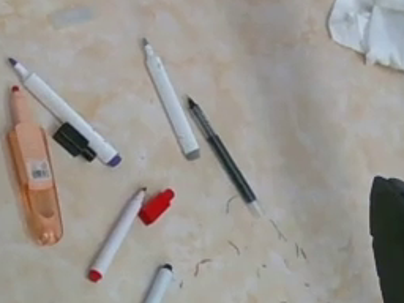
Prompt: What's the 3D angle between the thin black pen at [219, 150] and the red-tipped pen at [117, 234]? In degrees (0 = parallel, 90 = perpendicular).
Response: 67 degrees.

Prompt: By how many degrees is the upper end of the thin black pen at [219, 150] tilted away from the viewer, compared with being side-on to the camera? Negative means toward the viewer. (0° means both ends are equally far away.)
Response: -1

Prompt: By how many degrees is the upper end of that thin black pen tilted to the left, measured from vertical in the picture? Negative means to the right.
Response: 32

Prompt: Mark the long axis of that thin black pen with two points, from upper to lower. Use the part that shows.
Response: [186, 97] and [253, 204]

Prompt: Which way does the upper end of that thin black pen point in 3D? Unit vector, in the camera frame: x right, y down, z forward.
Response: x=-0.53, y=-0.85, z=0.00

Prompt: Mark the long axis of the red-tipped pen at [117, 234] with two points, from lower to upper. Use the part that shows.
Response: [91, 281] and [143, 188]

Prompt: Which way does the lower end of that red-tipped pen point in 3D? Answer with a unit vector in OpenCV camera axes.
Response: x=-0.34, y=0.68, z=-0.65

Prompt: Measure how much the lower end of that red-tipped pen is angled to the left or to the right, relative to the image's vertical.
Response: Left by 29 degrees.

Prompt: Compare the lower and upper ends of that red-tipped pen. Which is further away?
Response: Upper.

